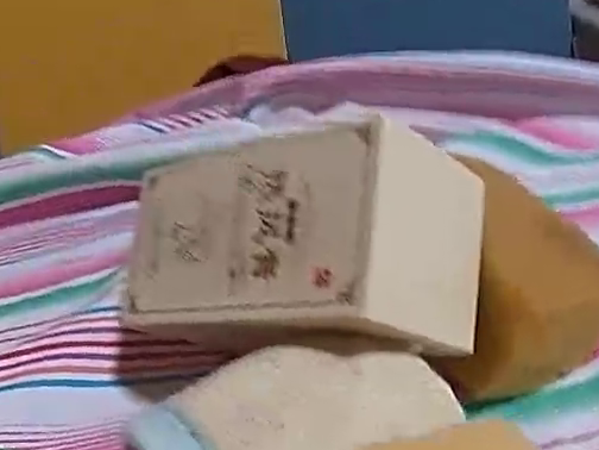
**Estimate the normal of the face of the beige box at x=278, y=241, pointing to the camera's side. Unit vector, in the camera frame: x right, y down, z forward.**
(-0.65, -0.30, -0.70)

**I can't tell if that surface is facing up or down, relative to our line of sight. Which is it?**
Up

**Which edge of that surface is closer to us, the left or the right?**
The right edge

